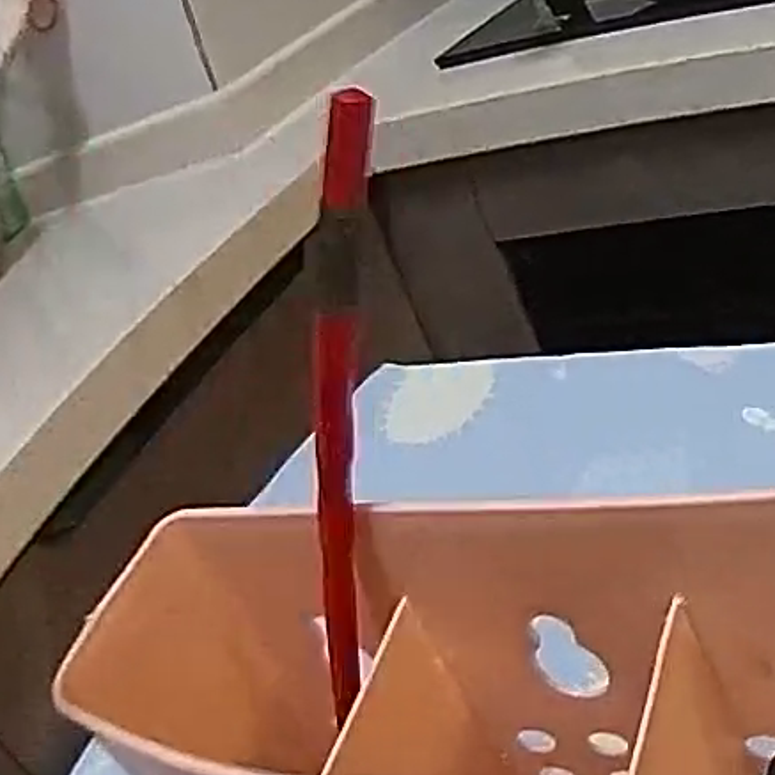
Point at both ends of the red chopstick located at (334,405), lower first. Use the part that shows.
(351,724) and (352,87)
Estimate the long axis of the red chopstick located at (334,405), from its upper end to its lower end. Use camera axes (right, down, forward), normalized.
(-0.03, 0.92, 0.40)
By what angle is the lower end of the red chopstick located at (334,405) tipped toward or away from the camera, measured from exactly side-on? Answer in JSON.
{"direction": "away", "degrees": 27}
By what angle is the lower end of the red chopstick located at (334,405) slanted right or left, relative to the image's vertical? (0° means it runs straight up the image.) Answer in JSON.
{"direction": "none", "degrees": 0}
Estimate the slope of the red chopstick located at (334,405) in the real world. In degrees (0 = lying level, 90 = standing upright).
63°
